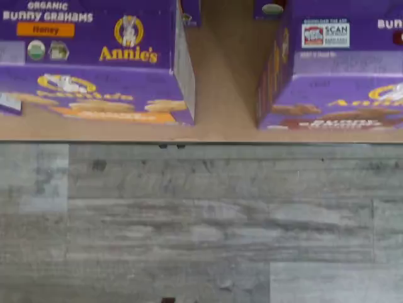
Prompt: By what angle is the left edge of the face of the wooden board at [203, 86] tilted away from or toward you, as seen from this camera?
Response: away by 2°

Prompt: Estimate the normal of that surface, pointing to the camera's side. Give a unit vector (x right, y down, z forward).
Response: (-0.03, -0.05, -1.00)

